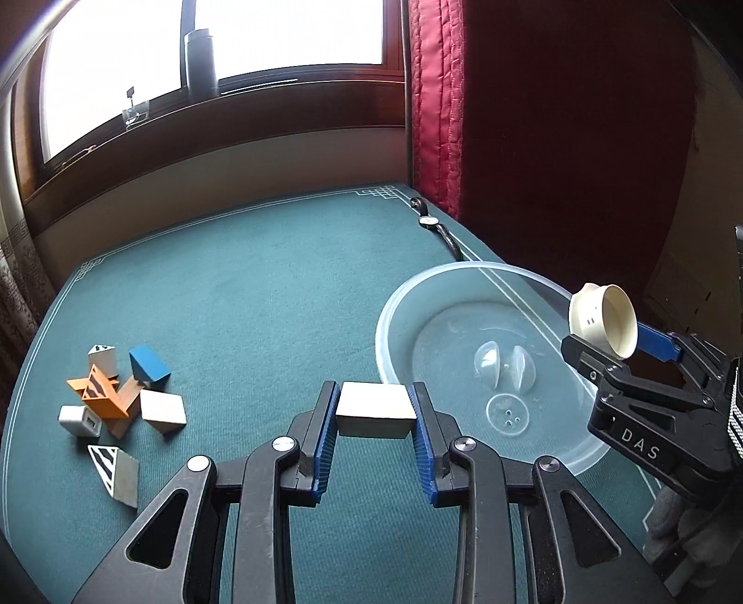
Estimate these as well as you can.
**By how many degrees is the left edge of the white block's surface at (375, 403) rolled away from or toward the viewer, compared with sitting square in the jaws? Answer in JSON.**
{"direction": "none", "degrees": 0}

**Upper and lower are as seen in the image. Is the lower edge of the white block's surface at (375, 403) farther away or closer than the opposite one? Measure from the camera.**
closer

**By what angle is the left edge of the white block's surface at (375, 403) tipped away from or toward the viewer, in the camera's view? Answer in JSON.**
{"direction": "toward", "degrees": 2}

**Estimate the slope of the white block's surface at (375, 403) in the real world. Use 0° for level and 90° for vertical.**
26°

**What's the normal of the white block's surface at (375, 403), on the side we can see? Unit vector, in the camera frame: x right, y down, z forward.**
[0.02, -0.96, -0.26]

